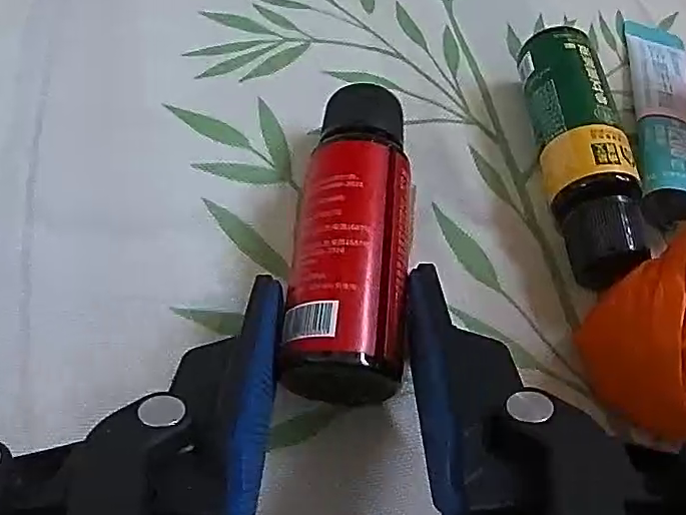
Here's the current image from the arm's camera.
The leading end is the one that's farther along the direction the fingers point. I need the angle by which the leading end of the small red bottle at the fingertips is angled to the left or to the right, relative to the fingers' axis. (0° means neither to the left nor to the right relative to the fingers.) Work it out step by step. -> Ends: upper 370,84; lower 337,405
Axis, lower to upper (right, down, forward): [0.10, -0.85, 0.52]
Fingers: [-0.01, -0.44, 0.90]
Result: 7° right
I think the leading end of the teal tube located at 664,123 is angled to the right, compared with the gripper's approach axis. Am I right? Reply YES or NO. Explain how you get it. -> Ends: upper 648,16; lower 674,231
Axis, lower to upper (right, down, forward): [0.34, -0.73, 0.60]
Fingers: [-0.01, -0.44, 0.90]
Result: YES
